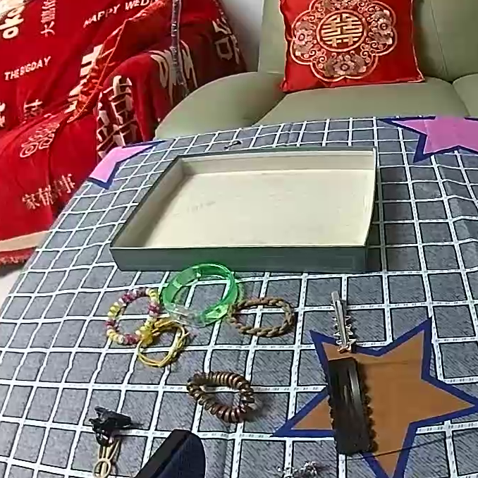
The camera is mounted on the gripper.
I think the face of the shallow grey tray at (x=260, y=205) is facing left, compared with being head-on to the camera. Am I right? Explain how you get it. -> Normal (right, down, forward): [-0.21, -0.78, -0.59]
Result: yep
